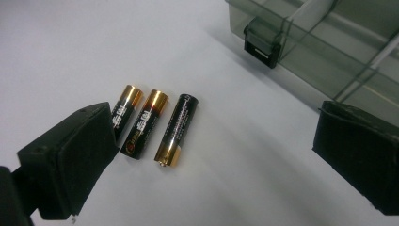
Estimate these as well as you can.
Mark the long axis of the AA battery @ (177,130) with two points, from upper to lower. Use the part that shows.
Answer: (190,95) and (163,166)
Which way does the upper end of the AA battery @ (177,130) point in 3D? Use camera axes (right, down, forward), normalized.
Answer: [0.33, -0.91, 0.24]
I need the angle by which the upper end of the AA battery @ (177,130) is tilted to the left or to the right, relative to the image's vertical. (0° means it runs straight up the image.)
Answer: 21° right
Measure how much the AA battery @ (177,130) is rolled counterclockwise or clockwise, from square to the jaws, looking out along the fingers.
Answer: 22° CW
